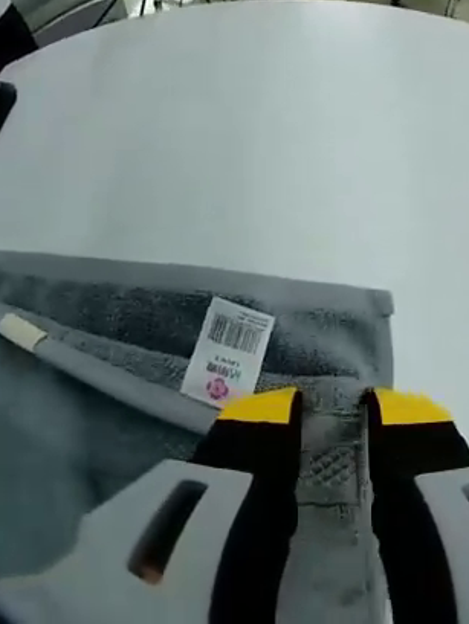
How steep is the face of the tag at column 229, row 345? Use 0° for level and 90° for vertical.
4°
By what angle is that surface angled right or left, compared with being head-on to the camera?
left by 9°
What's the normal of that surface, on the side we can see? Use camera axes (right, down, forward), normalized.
[-0.13, -0.21, -0.97]
